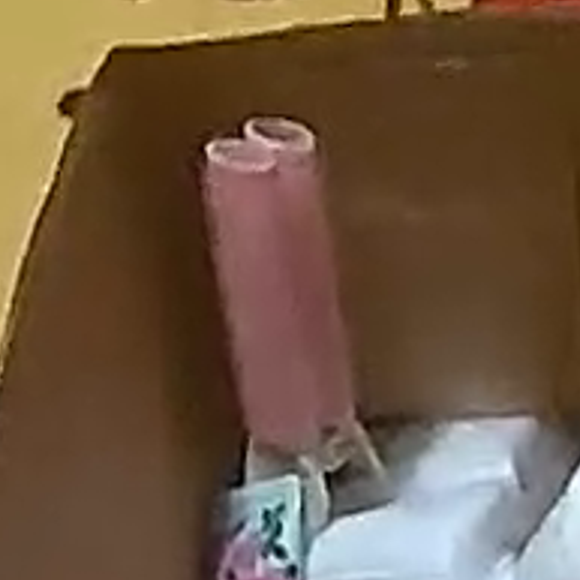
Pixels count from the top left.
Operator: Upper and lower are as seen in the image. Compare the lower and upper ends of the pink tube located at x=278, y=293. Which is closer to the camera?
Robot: upper
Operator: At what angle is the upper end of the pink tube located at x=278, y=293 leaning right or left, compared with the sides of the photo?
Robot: left by 9 degrees
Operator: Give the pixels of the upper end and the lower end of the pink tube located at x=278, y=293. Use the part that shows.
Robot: x=250, y=120 and x=306, y=467
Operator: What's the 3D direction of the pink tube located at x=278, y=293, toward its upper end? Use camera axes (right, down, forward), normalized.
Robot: x=-0.13, y=-0.82, z=-0.56
